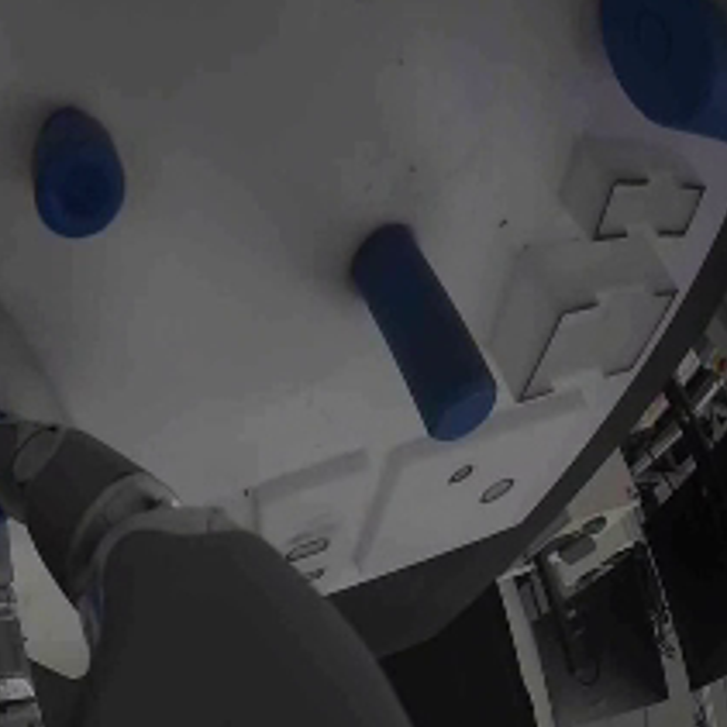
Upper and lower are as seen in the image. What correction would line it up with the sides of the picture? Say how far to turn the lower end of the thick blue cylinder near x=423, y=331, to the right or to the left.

Turn it 29° left

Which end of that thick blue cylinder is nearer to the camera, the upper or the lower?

Lower

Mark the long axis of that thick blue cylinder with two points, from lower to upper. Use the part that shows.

x=472, y=430 and x=367, y=238

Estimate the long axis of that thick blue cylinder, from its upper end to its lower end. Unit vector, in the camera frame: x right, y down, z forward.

(0.45, 0.75, -0.47)

